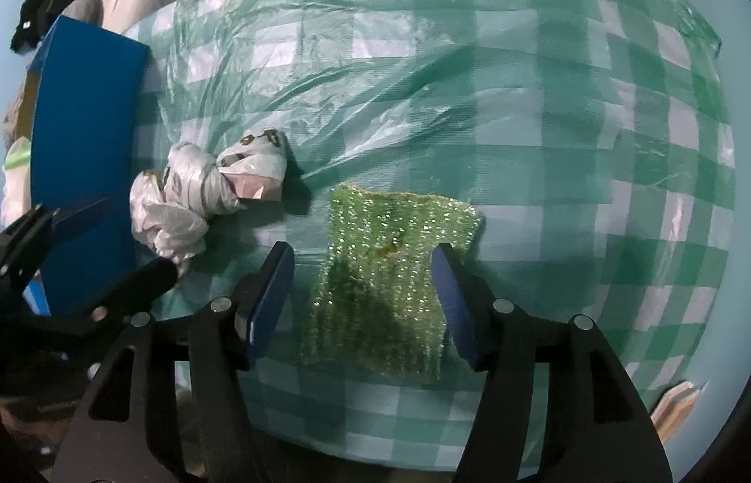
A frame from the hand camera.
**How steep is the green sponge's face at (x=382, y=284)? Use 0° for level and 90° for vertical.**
2 degrees.

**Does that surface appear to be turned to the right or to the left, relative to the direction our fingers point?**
To the left.

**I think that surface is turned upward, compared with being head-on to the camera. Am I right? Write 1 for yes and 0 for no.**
0

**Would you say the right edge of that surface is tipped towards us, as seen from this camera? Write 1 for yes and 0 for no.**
1

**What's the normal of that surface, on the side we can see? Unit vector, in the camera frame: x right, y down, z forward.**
x=-0.19, y=0.20, z=-0.96

